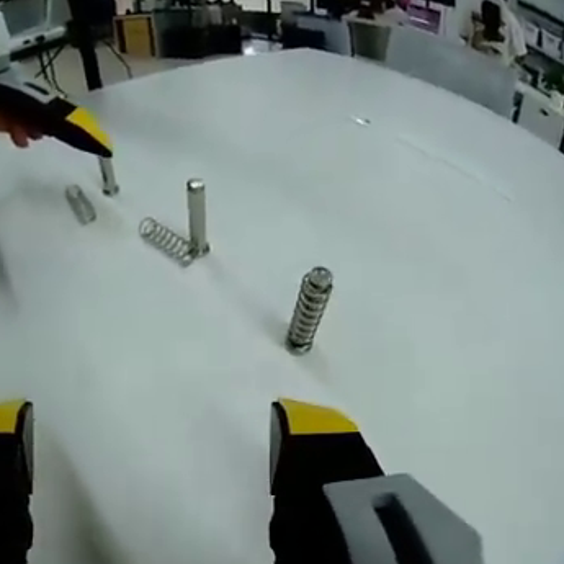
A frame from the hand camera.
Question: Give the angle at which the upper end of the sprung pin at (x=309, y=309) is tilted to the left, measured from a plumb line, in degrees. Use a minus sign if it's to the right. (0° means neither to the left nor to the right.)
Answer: 0

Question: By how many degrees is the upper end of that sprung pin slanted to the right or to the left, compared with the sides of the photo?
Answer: right by 19°

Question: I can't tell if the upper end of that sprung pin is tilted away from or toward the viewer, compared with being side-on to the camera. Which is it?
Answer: toward

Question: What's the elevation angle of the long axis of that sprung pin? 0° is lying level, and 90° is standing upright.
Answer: 90°

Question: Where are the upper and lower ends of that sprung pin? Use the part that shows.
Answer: (x=322, y=266) and (x=294, y=351)

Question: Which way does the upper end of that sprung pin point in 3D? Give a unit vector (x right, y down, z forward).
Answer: (0.15, -0.69, -0.71)

